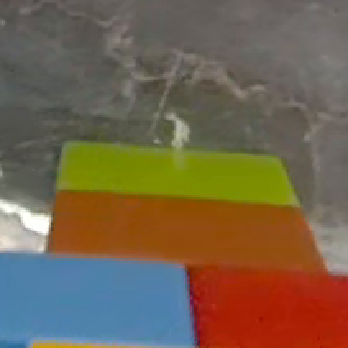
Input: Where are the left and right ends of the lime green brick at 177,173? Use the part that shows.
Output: 57,164 and 298,182
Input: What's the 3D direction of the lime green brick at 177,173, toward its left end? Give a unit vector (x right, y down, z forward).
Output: [-1.00, -0.06, 0.00]
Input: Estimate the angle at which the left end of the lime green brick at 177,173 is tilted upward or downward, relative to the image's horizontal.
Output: Up by 4°.
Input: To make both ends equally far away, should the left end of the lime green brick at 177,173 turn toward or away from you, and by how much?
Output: 0°.
